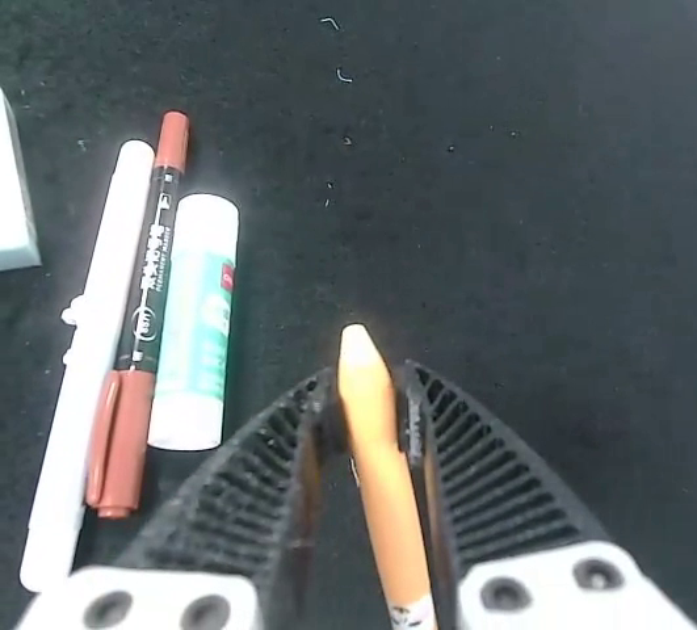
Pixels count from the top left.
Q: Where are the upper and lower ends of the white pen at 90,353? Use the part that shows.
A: 138,140 and 39,591
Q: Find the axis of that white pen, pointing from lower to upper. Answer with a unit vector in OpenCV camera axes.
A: x=0.03, y=-0.91, z=0.41
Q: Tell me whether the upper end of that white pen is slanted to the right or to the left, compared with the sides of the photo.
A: right
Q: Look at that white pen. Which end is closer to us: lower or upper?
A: lower
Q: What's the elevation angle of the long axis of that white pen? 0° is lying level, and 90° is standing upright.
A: 1°
